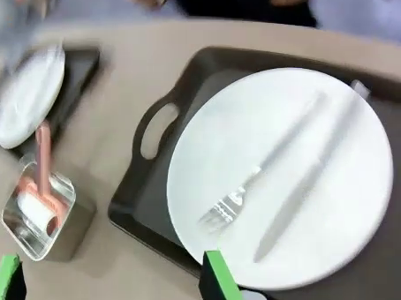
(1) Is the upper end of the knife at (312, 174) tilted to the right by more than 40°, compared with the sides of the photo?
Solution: No
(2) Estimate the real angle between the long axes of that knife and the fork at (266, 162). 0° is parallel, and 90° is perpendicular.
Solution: 6°
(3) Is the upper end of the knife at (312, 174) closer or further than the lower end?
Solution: Further
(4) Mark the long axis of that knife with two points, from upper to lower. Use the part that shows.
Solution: (362, 83) and (252, 259)
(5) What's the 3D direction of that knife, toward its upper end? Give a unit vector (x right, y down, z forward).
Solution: x=0.58, y=-0.81, z=0.08
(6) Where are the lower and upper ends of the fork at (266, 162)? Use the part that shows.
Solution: (207, 230) and (321, 92)
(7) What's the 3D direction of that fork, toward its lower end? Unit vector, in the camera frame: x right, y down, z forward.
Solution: x=-0.66, y=0.75, z=-0.06
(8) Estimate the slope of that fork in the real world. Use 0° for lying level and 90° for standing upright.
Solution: 0°
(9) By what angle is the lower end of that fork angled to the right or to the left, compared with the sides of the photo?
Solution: To the left by 39°
